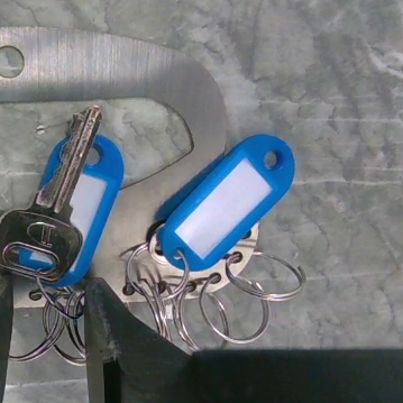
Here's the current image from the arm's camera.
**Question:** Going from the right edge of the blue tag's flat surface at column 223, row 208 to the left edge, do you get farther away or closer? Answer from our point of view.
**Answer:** Closer.

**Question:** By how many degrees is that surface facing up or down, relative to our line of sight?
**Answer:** Down by 17°.

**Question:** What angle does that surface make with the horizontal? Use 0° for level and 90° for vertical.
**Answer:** 7°.

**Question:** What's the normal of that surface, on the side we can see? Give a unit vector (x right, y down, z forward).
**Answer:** (0.25, 0.26, -0.93)

